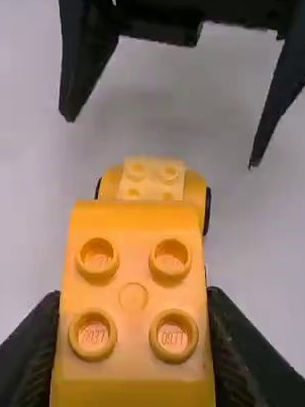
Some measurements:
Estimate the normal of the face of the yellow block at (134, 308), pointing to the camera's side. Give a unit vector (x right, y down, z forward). x=0.00, y=-0.46, z=-0.89
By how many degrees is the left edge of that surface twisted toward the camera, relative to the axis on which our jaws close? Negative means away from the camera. -2
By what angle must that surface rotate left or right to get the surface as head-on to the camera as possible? turn it right by 2 degrees
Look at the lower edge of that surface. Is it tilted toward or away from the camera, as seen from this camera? toward
